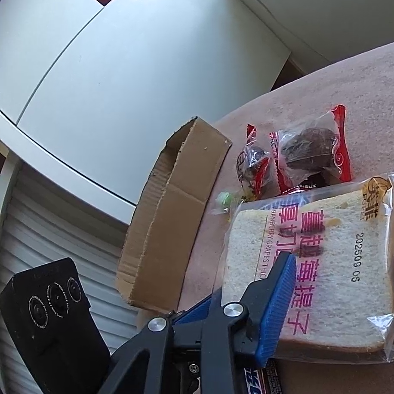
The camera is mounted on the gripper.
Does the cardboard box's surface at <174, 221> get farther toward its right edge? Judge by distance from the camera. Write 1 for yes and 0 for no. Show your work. Normal (right, down, forward): x=0.47, y=-0.05, z=-0.88
Result: 1
